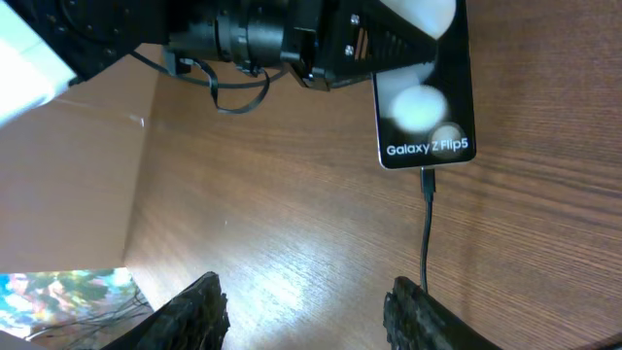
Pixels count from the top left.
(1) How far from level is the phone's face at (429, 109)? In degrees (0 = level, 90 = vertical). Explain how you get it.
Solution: Normal (right, down, forward): [-0.09, 0.08, -0.99]
Up: [-0.70, -0.12, -0.70]
Result: 41 deg
